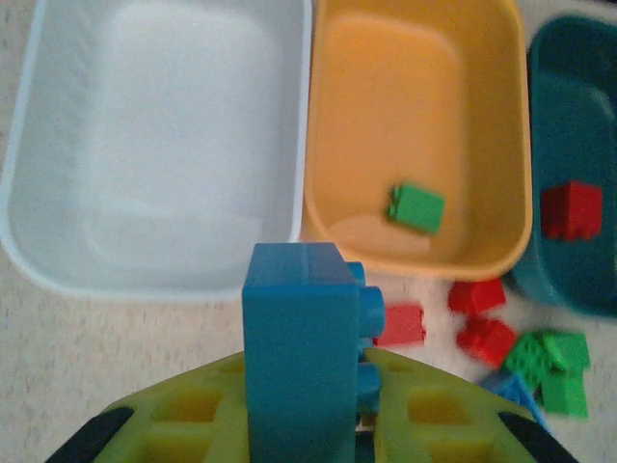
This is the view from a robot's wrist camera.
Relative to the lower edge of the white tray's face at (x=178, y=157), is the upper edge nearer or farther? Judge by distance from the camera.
Farther
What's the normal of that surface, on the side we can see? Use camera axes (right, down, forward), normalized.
(0.18, -0.14, -0.97)
